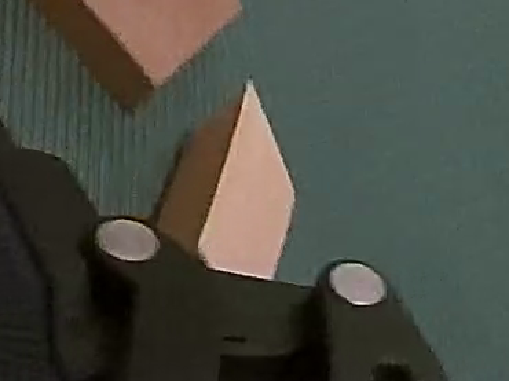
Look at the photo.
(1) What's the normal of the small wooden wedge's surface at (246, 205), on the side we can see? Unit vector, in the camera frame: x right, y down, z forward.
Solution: [0.93, 0.06, -0.36]
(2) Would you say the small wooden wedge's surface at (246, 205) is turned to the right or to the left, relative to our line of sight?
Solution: right
